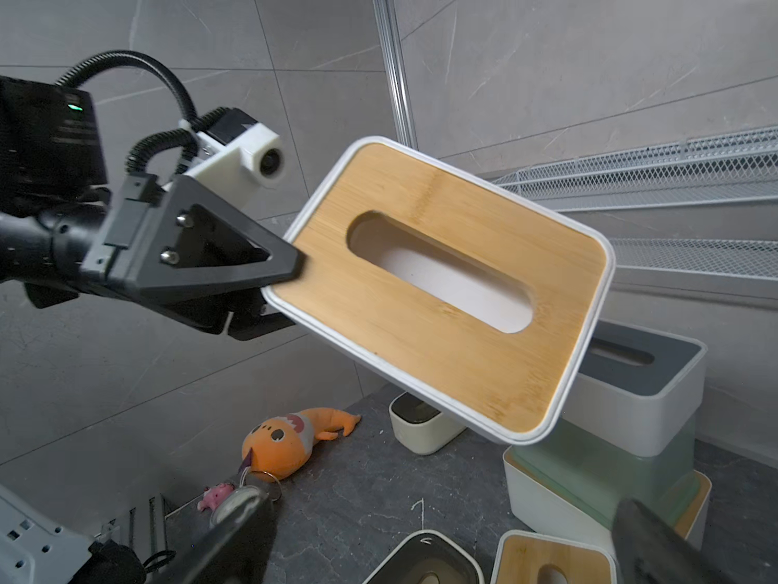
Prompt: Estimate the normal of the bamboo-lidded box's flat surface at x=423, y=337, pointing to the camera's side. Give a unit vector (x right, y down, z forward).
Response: (-0.19, -0.38, -0.91)

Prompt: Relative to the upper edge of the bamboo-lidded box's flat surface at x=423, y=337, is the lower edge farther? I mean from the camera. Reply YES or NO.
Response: NO

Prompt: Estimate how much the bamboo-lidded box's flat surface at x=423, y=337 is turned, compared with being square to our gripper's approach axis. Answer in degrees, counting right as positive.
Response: -3

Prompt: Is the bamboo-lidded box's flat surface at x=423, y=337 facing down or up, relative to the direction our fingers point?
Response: Up.

